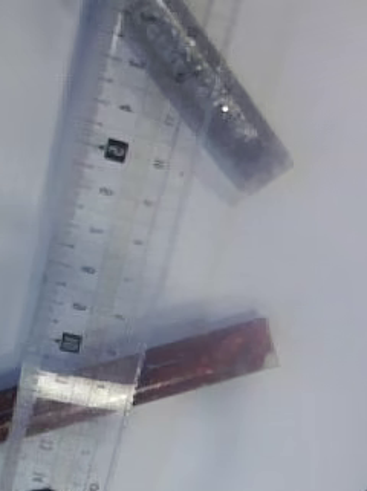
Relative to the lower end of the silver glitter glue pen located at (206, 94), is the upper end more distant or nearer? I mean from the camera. nearer
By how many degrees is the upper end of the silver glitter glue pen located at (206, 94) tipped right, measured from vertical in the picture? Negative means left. -38
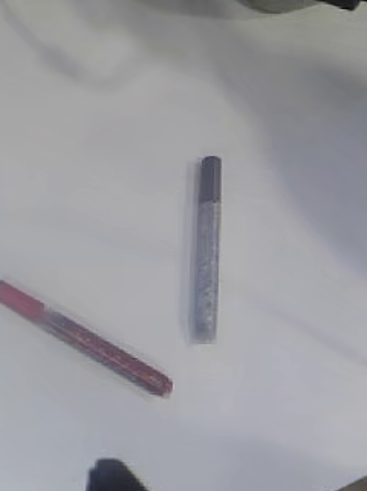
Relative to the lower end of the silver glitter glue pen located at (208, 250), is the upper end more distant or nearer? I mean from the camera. more distant
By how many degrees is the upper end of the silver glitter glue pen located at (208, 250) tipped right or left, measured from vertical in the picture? right by 2°
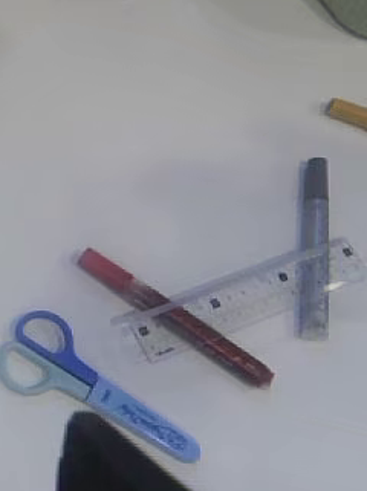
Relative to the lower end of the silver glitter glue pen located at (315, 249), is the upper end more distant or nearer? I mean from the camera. more distant
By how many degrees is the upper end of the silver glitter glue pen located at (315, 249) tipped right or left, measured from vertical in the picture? 0°
